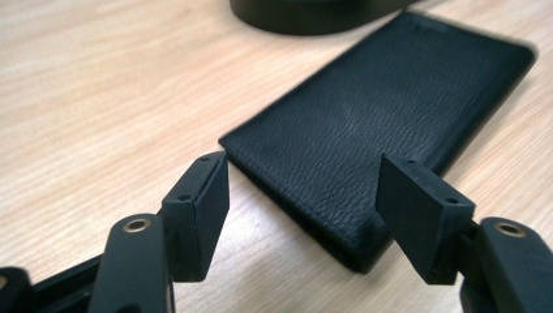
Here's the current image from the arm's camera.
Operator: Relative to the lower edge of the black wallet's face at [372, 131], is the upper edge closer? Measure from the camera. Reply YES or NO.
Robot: NO
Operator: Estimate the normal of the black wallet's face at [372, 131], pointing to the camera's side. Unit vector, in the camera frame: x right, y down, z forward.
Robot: [-0.09, -0.59, -0.80]
